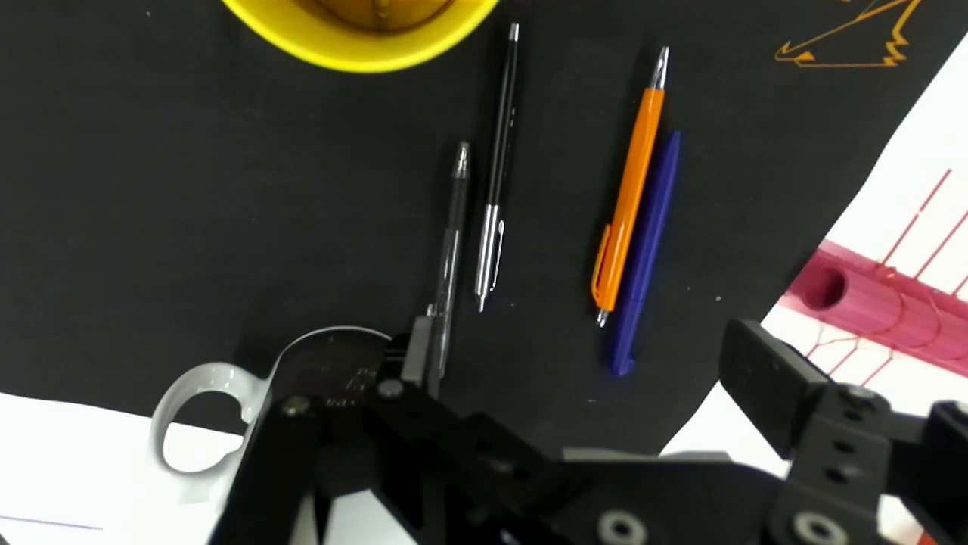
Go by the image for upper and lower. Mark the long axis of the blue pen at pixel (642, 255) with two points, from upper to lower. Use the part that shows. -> (674, 130) and (613, 374)
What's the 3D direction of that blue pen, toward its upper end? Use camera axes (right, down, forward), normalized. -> [0.10, -0.91, -0.41]
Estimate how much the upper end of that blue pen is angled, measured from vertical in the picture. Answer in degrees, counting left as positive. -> -14
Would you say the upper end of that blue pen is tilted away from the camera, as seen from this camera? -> no
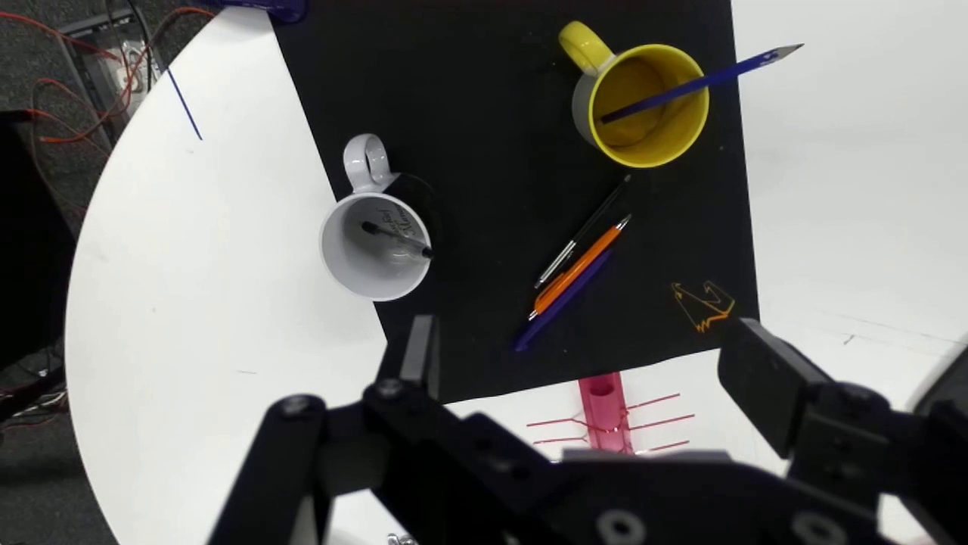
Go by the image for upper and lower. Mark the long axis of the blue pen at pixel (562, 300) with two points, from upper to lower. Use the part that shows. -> (611, 250) and (514, 349)
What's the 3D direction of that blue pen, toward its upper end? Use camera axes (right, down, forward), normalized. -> [0.65, -0.71, -0.25]
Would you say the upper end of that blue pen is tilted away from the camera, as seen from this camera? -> no
